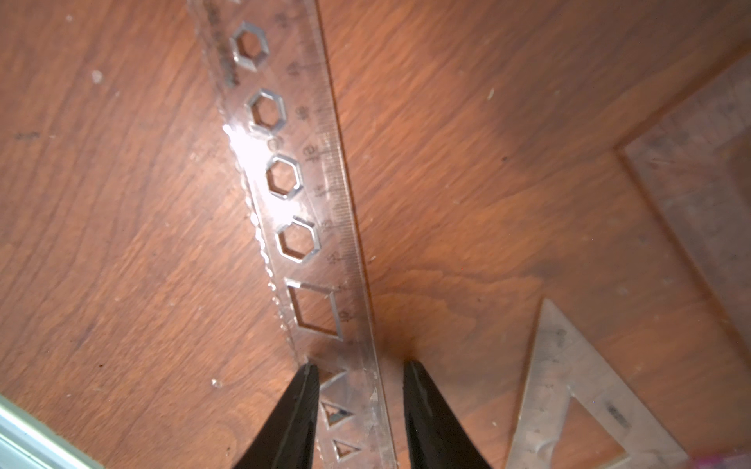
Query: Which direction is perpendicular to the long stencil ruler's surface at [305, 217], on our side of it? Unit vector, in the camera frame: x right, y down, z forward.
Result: x=-0.03, y=0.33, z=-0.94
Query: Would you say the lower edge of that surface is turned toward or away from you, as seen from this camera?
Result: away
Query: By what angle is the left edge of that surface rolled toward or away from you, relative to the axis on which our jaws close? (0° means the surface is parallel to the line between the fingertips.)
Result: 3 deg away
